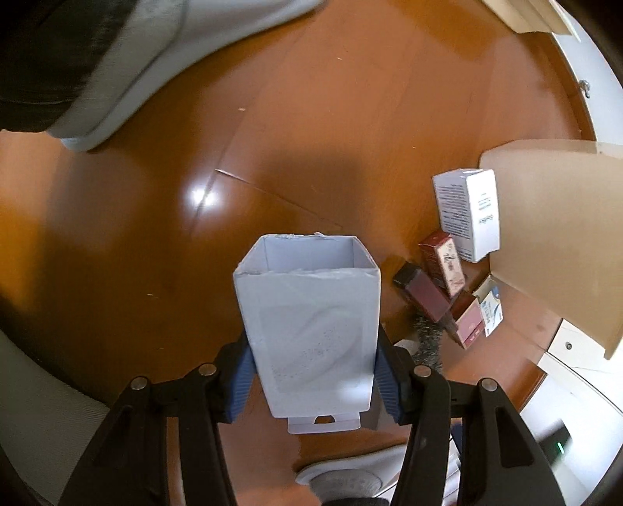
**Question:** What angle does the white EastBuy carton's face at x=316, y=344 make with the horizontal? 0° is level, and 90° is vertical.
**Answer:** 13°

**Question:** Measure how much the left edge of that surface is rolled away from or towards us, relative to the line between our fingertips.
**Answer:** 0°

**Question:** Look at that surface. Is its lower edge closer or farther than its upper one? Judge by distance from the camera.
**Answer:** farther

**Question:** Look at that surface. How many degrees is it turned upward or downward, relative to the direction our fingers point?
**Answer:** 4° downward

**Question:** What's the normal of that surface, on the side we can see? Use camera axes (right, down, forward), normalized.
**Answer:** [0.02, 0.29, -0.96]

